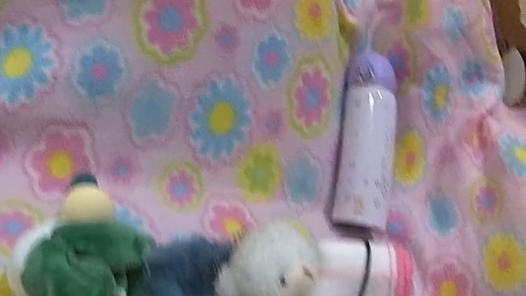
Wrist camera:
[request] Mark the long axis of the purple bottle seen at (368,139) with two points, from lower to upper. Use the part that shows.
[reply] (359,227) and (370,51)
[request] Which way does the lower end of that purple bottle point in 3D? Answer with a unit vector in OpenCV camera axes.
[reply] x=-0.15, y=0.95, z=-0.27
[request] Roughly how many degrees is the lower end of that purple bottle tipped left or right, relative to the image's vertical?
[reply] 4° left.
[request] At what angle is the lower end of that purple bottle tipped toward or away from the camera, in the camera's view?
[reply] 19° toward.
